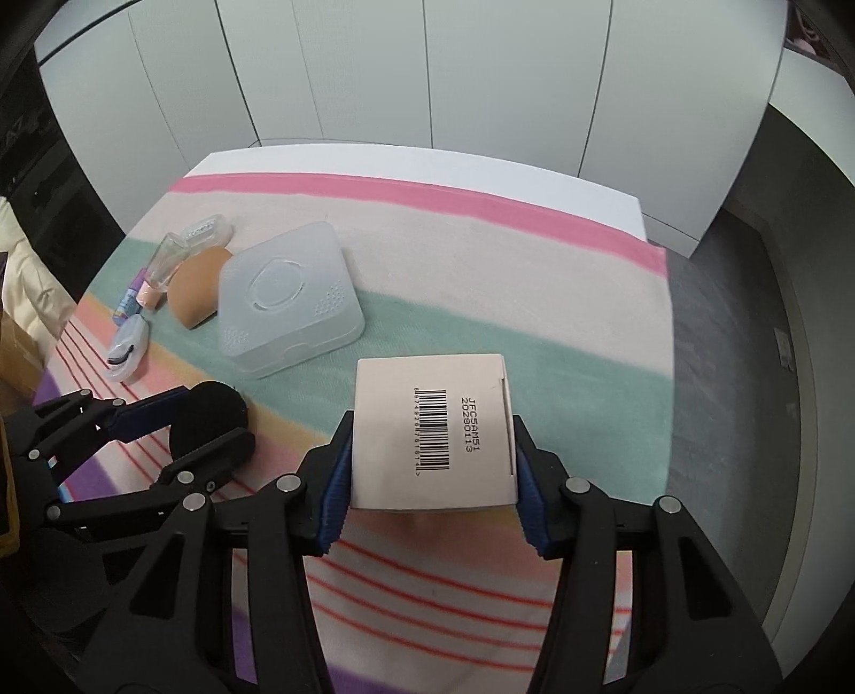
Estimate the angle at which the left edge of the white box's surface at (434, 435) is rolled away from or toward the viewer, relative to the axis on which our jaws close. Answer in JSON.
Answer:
{"direction": "away", "degrees": 5}
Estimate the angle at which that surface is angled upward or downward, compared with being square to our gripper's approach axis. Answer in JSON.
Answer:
{"direction": "up", "degrees": 43}
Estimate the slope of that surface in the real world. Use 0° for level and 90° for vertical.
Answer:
2°
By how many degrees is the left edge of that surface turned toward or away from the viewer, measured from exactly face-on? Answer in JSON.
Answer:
{"direction": "away", "degrees": 4}
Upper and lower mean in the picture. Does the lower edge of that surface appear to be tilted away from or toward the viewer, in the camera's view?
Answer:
toward
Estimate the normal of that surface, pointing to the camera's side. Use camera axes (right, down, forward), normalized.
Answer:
[-0.08, -0.45, -0.89]
